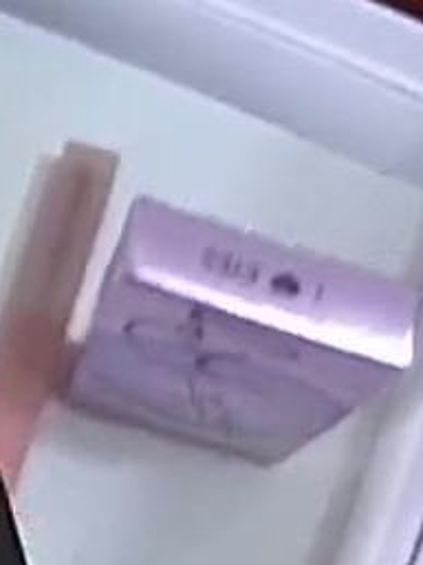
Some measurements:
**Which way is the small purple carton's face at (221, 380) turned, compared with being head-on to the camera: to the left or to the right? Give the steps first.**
Normal (right, down, forward): [-0.25, 0.90, -0.35]
Result: to the left

